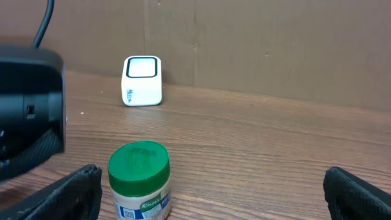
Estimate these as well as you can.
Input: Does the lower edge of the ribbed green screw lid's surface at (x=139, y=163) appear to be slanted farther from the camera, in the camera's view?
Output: No.
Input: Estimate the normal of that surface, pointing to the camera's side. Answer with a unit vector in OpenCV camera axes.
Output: (0.01, -0.87, -0.49)
